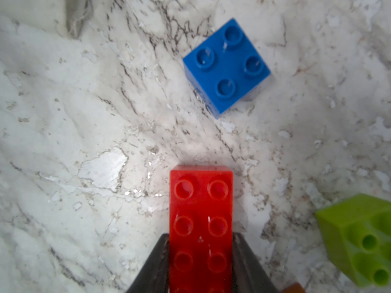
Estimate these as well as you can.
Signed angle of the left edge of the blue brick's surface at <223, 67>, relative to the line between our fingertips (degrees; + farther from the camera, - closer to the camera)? -1
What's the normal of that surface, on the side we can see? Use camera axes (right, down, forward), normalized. [0.01, 0.01, -1.00]
